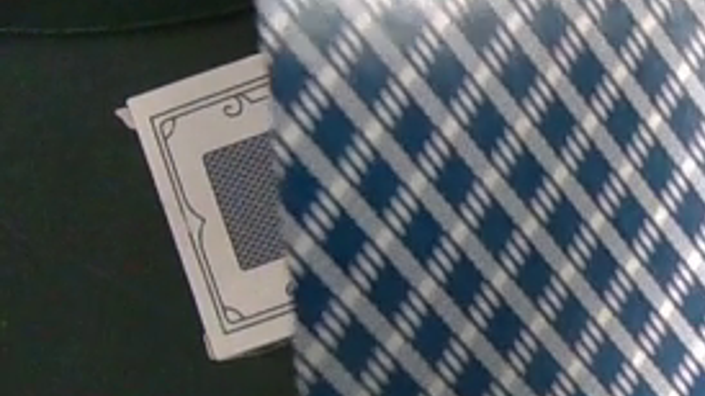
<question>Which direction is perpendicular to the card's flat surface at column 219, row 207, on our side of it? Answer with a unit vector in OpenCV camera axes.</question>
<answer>[-0.45, -0.03, -0.89]</answer>
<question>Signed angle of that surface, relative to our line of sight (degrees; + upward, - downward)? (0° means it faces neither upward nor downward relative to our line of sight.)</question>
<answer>2</answer>
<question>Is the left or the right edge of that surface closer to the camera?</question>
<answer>The right edge.</answer>
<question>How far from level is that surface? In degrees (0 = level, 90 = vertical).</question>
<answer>1°.</answer>
